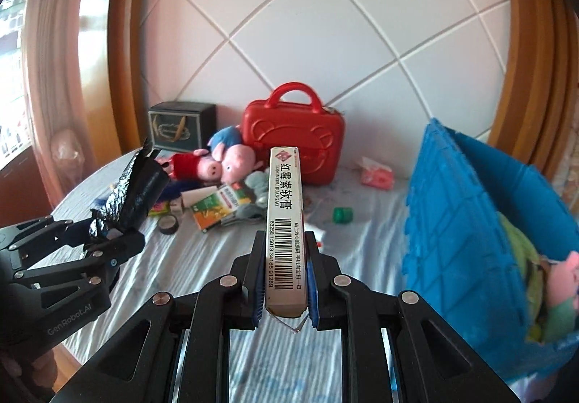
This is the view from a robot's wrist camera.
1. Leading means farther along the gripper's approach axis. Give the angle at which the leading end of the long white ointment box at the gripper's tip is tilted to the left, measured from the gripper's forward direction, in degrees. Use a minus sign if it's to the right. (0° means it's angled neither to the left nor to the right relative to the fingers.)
0
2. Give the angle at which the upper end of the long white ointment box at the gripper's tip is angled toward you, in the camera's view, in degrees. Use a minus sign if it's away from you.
-34
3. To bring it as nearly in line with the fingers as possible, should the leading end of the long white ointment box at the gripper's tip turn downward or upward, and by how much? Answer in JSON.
{"turn": "down", "degrees": 32}
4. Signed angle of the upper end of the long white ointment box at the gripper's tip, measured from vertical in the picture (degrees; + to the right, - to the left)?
0
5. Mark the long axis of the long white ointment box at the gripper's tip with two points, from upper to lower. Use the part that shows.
(284, 146) and (285, 318)
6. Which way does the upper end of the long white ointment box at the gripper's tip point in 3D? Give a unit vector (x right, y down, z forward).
(-0.02, -0.80, 0.60)
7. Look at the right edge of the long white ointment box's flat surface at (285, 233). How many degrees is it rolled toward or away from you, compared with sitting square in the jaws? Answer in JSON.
{"direction": "toward", "degrees": 3}
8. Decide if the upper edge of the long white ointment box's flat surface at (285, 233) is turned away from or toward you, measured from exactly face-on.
Away
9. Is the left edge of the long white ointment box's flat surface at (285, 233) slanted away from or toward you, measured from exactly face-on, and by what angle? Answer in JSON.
{"direction": "away", "degrees": 3}
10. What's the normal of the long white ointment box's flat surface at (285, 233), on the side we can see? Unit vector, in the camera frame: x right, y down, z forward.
(-0.04, -0.60, -0.80)
